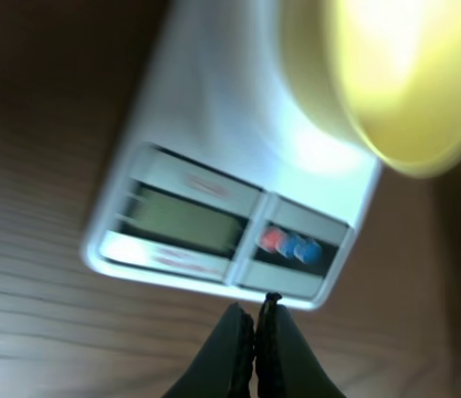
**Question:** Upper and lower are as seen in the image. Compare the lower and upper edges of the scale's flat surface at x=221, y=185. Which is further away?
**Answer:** Lower

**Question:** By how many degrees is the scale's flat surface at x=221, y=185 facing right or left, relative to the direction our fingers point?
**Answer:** Right by 31°

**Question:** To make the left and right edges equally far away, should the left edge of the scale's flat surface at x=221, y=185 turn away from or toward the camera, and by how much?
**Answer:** Turn it away from the camera by 26°

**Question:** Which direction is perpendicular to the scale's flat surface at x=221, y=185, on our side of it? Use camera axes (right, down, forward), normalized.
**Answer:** (0.45, 0.27, -0.85)

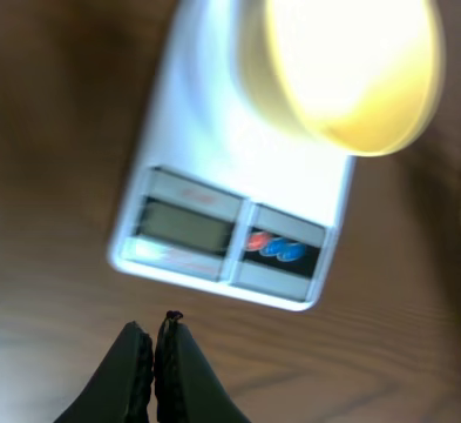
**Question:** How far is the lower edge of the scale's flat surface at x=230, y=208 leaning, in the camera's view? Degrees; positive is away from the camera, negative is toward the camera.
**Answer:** 6

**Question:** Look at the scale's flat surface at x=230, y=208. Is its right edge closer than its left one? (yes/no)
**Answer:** No

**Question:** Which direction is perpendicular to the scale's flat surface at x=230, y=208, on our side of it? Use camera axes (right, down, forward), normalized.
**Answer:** (0.53, 0.10, -0.84)

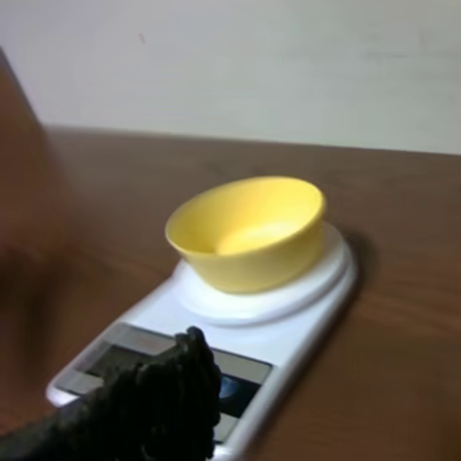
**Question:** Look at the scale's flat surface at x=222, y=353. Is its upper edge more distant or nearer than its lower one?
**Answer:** More distant

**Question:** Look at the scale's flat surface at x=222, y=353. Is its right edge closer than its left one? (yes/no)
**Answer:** Yes

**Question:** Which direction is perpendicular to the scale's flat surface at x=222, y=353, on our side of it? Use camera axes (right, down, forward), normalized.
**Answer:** (-0.31, -0.79, -0.53)

